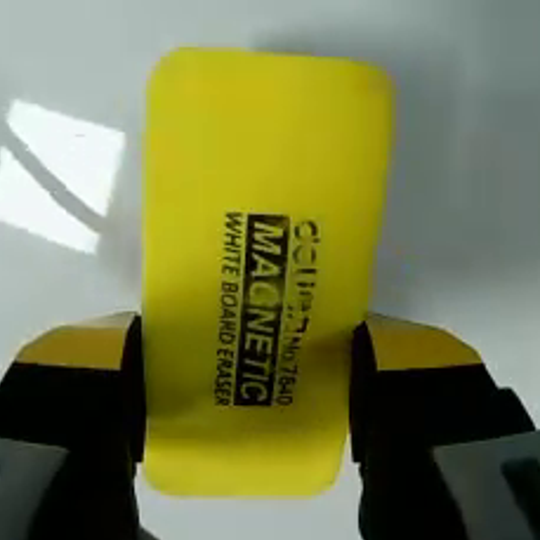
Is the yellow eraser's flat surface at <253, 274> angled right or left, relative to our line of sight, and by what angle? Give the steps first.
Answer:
Normal (right, down, forward): [0.09, 0.34, -0.94]
Result: right by 3°
